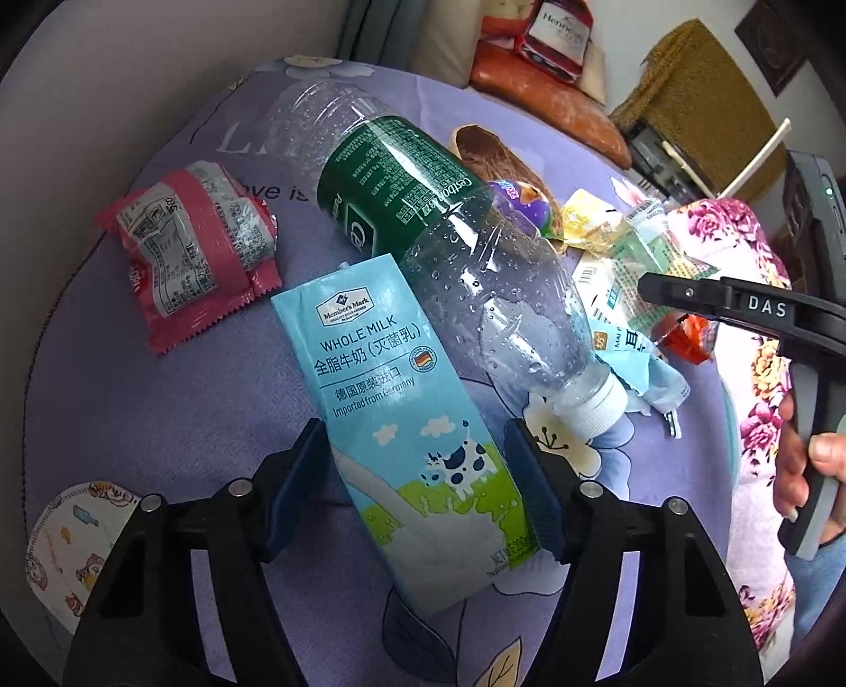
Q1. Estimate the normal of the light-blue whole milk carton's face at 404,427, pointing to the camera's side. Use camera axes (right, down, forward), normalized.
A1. x=0.16, y=-0.35, z=-0.92

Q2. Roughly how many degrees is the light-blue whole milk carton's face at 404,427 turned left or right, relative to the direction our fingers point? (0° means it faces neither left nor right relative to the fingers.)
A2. right by 9 degrees

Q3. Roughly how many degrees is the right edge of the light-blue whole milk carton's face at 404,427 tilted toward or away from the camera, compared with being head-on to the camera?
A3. away from the camera by 6 degrees

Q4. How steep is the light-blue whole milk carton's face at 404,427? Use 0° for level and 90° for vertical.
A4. 10 degrees

